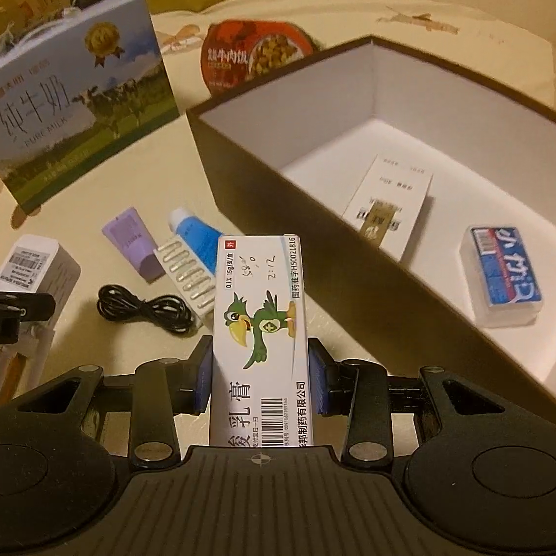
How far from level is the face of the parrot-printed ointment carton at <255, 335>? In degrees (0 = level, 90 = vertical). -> 10 deg
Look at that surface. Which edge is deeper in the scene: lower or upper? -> upper
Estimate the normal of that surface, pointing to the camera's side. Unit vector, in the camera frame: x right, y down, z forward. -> [0.02, -0.47, -0.88]
